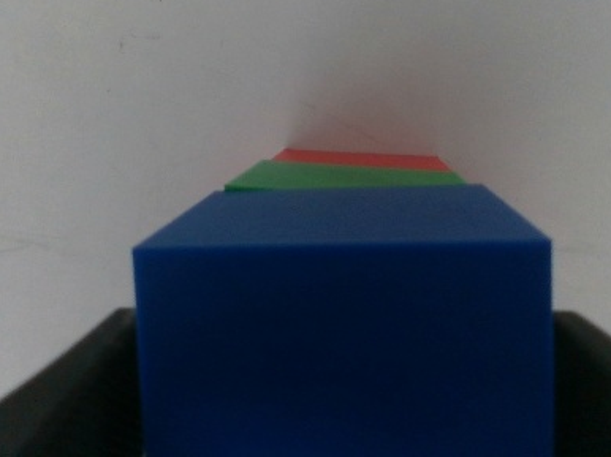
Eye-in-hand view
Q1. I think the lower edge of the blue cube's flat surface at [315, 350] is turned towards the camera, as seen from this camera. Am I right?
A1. No

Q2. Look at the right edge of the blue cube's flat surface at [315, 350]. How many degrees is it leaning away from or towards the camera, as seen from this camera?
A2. 1 degree away from the camera

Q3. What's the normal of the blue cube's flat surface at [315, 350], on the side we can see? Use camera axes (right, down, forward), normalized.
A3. x=0.01, y=0.15, z=-0.99

